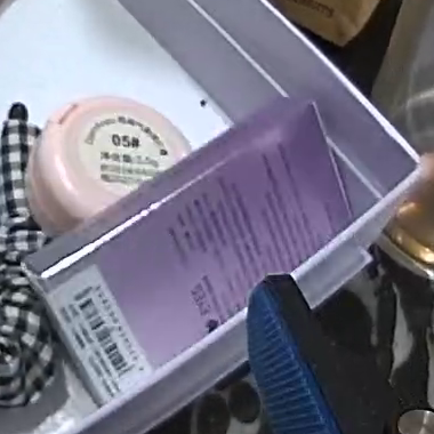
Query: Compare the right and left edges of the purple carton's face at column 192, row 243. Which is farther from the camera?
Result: right
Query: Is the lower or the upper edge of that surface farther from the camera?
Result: lower
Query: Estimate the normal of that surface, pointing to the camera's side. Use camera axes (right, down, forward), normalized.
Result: x=0.54, y=0.16, z=-0.83
